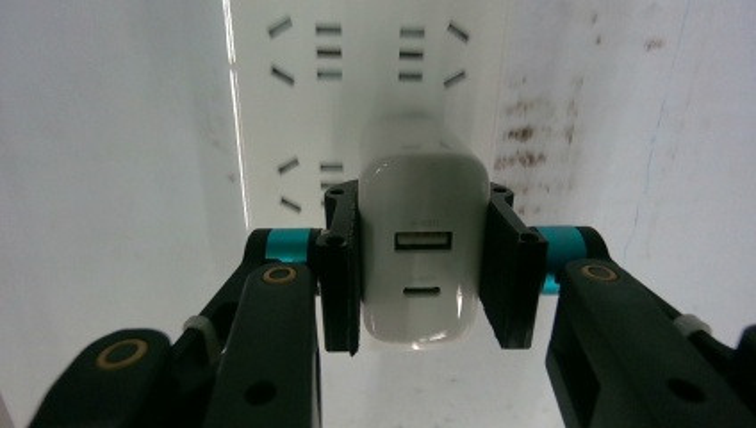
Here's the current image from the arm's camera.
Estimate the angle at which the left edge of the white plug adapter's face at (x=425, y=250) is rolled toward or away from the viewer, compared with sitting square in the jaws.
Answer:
1° toward the viewer
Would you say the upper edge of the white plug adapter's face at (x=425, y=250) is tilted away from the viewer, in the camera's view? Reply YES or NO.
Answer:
NO
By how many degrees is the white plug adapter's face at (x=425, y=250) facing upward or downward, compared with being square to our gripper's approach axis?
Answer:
1° downward
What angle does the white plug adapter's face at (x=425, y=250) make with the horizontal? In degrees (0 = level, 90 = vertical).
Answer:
4°
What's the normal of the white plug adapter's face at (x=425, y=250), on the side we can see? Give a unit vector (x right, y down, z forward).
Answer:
x=0.03, y=0.32, z=-0.95
